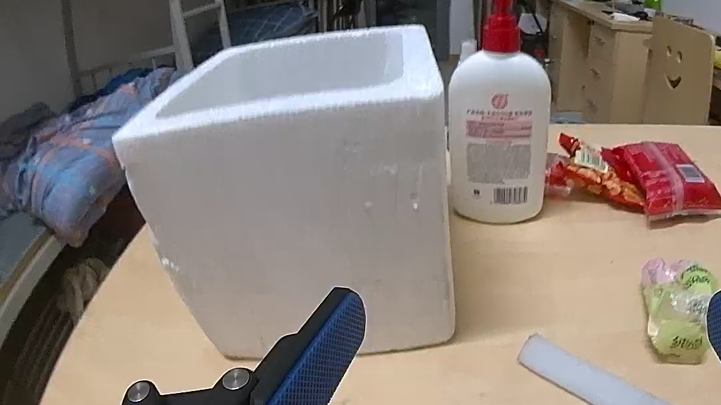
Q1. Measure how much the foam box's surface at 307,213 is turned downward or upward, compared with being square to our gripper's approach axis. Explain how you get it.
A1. Normal (right, down, forward): [-0.05, 0.55, -0.84]
Fingers: [0.38, -0.33, 0.86]
Result: 15 degrees down.

